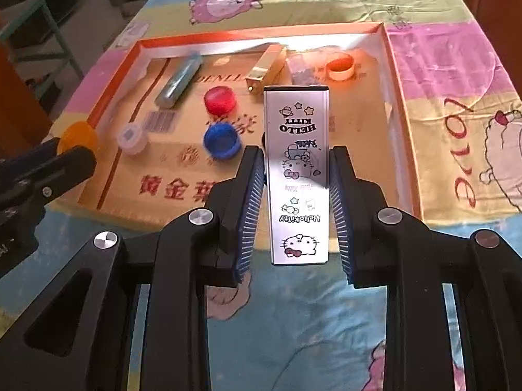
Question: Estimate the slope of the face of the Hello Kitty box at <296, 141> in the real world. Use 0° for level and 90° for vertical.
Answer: 44°

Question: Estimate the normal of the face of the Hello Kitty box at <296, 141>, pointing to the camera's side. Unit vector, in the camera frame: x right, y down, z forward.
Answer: x=-0.12, y=0.28, z=-0.95

